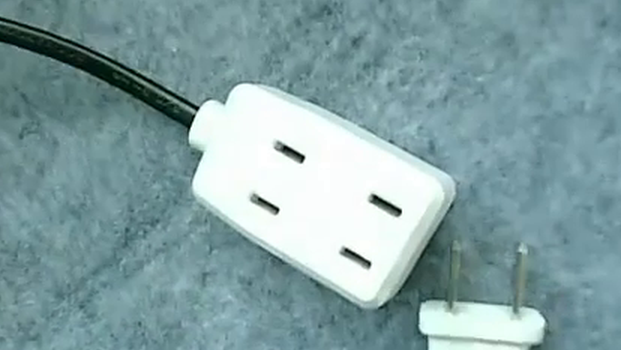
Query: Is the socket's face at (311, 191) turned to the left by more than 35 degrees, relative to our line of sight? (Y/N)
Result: N
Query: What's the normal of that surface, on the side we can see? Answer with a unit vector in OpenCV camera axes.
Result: (-0.32, 0.02, -0.95)
